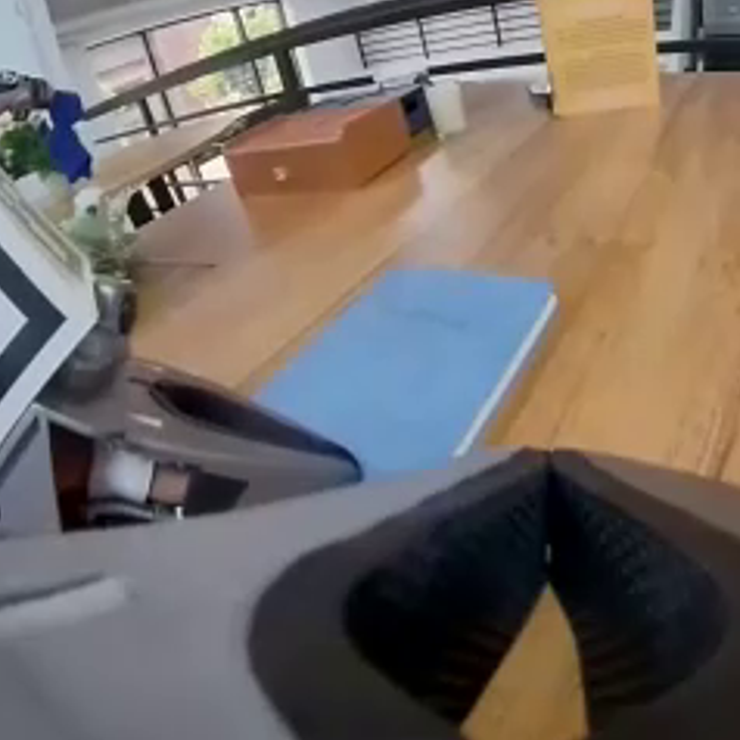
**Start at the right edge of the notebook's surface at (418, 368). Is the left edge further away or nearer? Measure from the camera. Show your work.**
Normal (right, down, forward): (-0.35, -0.71, -0.62)
Result: further away

